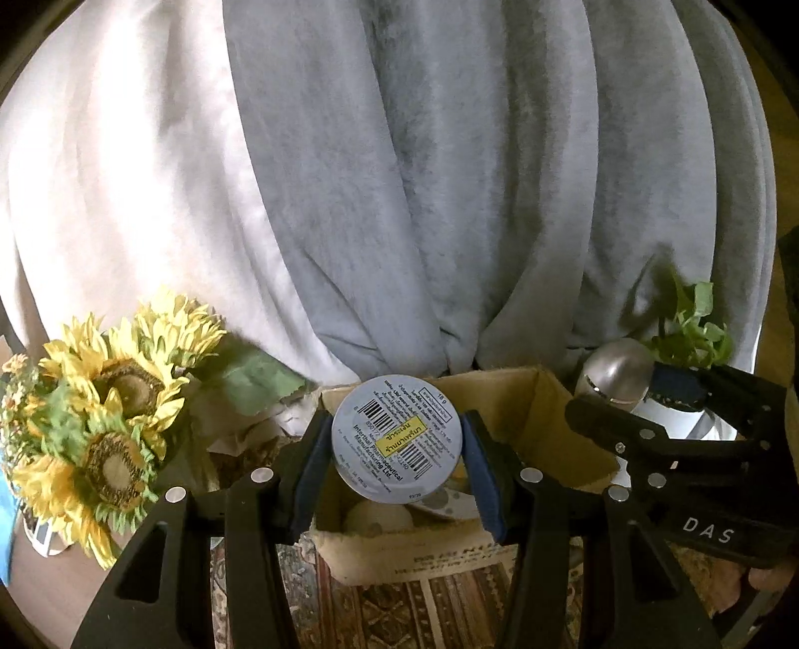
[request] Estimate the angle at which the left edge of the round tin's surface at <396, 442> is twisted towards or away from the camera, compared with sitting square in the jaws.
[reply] 2° towards the camera
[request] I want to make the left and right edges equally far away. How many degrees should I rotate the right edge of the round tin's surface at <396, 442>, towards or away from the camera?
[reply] turn it 3° towards the camera
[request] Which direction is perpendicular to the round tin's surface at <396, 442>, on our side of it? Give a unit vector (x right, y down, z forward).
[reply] x=0.06, y=-0.45, z=-0.89
